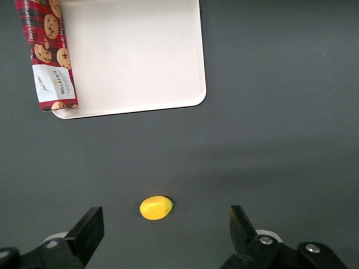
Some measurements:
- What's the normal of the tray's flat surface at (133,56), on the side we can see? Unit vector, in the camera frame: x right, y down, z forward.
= (-0.01, 0.16, -0.99)
